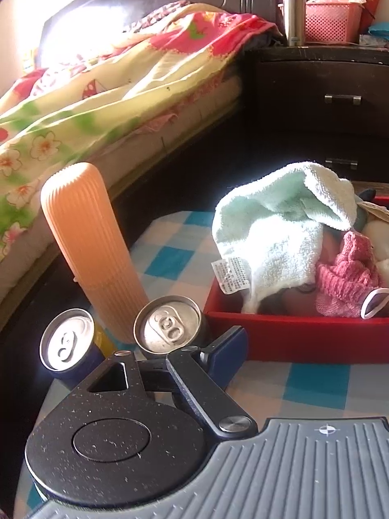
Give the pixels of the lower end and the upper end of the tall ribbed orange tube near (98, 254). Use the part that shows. (136, 341) and (73, 164)
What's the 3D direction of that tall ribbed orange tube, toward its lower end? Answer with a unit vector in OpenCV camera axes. (0.15, 0.79, 0.60)
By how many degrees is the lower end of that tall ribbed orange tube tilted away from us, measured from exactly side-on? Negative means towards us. 33
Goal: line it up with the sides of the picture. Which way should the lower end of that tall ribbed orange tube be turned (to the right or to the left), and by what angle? Turn it 20 degrees left.
